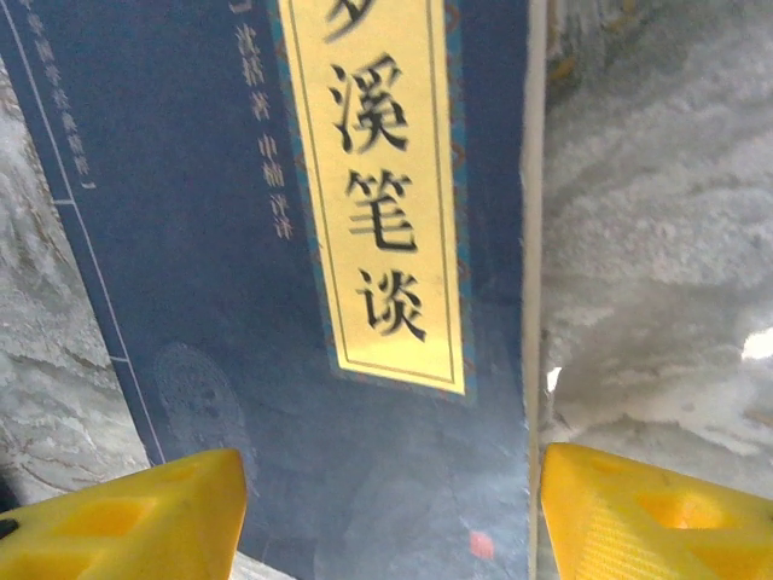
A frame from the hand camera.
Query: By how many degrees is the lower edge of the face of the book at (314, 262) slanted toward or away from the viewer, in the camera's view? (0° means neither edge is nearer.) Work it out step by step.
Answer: Normal (right, down, forward): [-0.42, 0.38, -0.82]
Result: Away by 24 degrees
